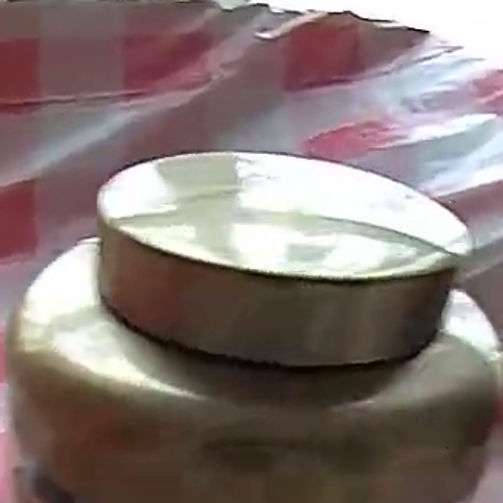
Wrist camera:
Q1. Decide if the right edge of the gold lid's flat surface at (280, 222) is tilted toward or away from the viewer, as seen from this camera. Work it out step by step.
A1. Normal (right, down, forward): x=0.13, y=-0.91, z=-0.40
Result: Away from the viewer

